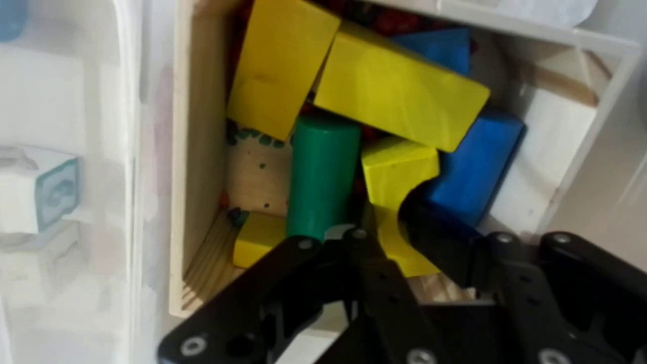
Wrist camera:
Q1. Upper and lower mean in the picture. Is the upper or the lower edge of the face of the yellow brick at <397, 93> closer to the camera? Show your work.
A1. Normal (right, down, forward): [-0.11, 0.46, -0.88]
Result: upper

